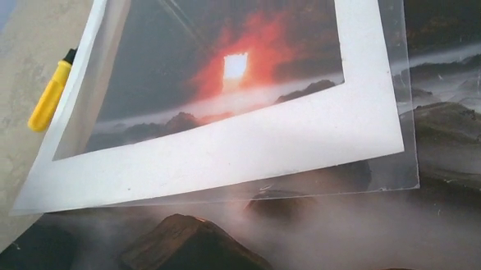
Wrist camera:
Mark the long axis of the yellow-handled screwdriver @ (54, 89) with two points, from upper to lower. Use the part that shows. (73, 47) and (35, 131)
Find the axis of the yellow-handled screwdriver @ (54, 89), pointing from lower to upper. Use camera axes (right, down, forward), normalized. (0.29, -0.89, 0.35)
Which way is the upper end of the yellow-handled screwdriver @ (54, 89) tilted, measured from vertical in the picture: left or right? Right.
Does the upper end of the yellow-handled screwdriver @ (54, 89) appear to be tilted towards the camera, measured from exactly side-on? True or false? False.
